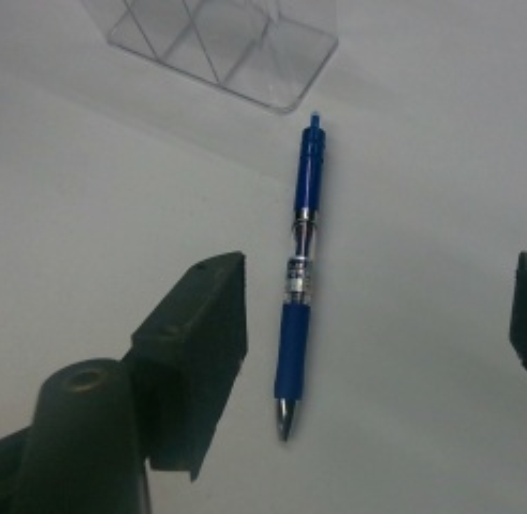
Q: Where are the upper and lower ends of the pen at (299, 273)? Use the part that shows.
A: (315, 112) and (283, 440)
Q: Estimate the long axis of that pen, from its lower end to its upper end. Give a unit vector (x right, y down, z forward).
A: x=0.12, y=-0.95, z=0.30
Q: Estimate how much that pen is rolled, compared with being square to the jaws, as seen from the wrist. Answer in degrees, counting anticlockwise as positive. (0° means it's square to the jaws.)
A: -5
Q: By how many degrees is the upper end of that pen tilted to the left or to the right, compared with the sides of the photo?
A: 6 degrees to the right
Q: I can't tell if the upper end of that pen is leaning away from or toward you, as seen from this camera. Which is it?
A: away from me
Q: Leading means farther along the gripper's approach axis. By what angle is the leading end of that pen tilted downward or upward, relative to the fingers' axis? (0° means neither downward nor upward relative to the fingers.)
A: 54 degrees upward
